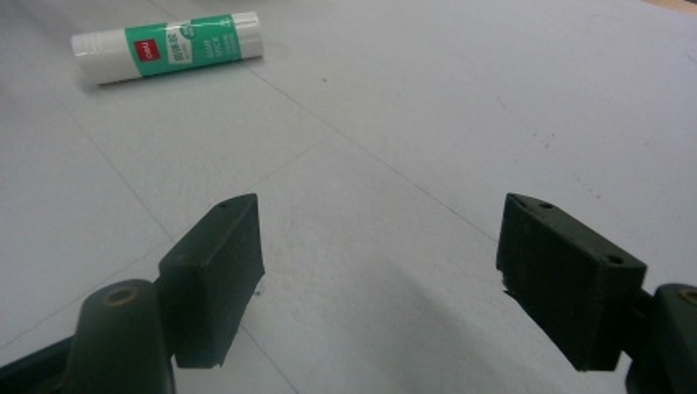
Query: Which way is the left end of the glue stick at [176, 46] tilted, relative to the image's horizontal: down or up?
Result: Down
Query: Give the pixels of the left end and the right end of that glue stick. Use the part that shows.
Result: [77, 62] and [260, 33]
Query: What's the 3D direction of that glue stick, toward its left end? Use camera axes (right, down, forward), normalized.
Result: [-0.94, 0.26, -0.24]
